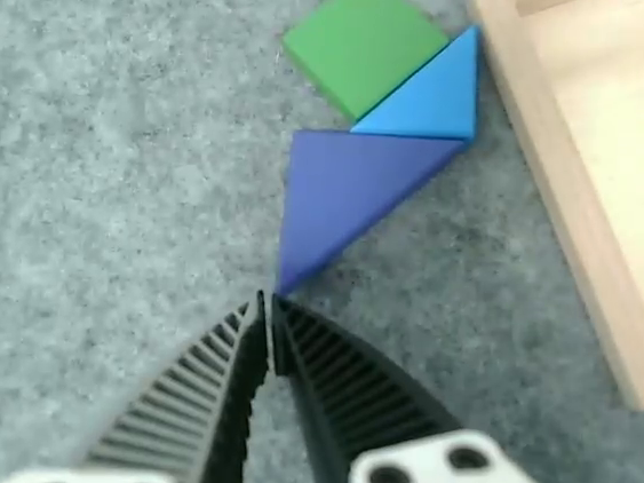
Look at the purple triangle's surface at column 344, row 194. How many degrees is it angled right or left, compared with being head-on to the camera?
3° left.
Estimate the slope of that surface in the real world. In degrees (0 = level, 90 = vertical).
4°.
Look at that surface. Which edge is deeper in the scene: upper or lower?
The upper edge.
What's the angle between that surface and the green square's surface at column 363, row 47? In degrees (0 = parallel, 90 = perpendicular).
3°.
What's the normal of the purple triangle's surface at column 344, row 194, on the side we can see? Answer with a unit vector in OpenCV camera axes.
[-0.09, -0.15, -0.98]
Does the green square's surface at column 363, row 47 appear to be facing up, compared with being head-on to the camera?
Yes.
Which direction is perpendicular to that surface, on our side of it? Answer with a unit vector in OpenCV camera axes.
[-0.11, -0.19, -0.97]
